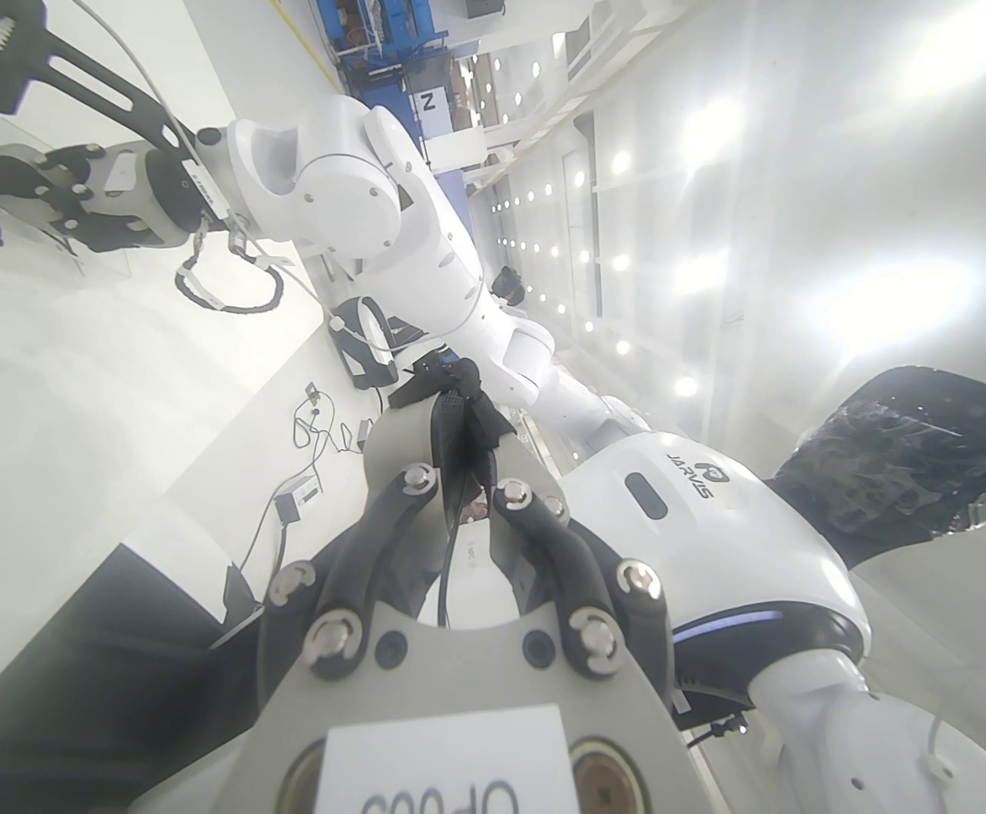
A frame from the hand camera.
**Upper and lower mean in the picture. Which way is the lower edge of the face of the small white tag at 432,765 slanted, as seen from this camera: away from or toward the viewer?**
toward

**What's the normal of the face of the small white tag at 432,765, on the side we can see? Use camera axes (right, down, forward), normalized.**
x=0.00, y=-0.84, z=-0.54

